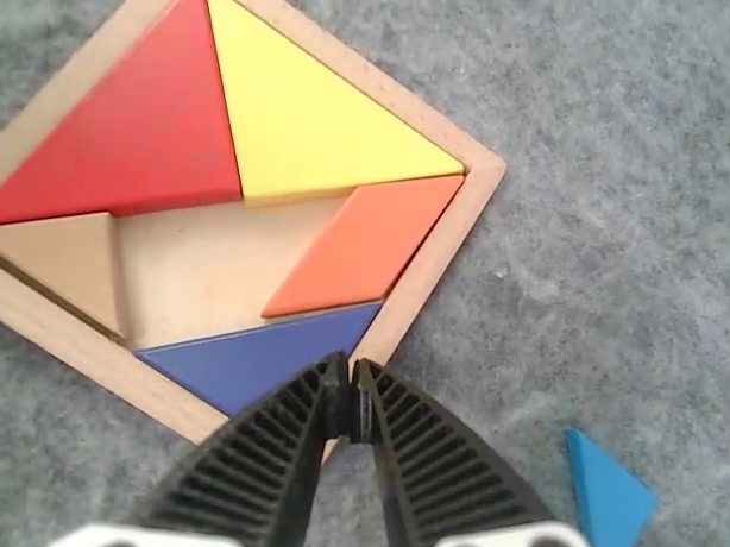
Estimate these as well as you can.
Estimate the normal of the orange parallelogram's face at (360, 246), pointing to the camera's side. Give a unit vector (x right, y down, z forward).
[0.15, -0.19, -0.97]
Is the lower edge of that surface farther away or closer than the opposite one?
Closer
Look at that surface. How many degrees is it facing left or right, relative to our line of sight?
Right by 9 degrees
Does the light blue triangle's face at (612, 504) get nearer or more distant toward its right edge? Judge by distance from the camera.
More distant
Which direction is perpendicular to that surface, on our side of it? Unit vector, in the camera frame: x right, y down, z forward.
[0.13, -0.20, -0.97]
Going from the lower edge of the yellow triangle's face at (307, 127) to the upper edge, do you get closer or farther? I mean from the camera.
Farther
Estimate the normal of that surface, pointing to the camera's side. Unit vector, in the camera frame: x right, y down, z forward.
[0.18, -0.19, -0.97]
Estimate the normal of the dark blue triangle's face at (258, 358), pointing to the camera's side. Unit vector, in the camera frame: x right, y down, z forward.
[0.14, -0.22, -0.96]
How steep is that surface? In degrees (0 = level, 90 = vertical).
3 degrees
